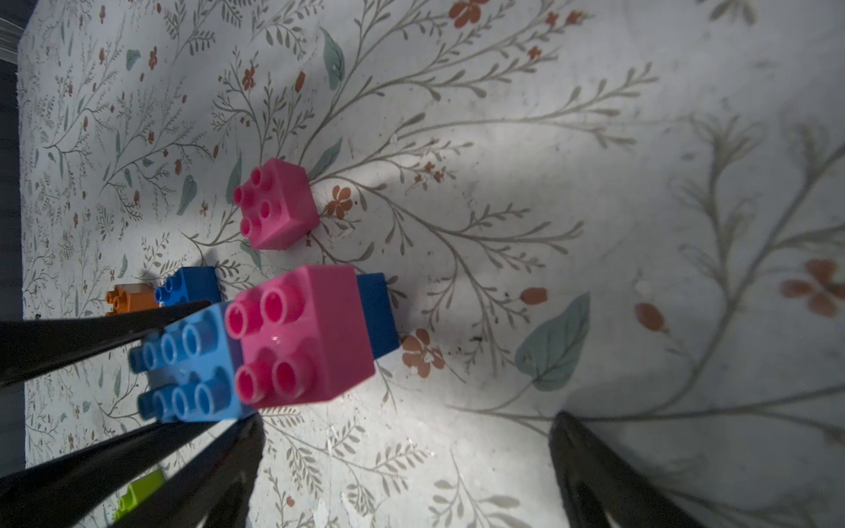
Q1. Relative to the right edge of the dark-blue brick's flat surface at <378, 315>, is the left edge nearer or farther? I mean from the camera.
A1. Nearer

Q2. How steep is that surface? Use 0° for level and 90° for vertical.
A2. 85°

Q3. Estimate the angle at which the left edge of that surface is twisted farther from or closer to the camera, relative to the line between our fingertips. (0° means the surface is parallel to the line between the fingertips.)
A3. 53° closer

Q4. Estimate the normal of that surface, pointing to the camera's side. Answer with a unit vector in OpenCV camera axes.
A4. (0.81, -0.24, -0.53)

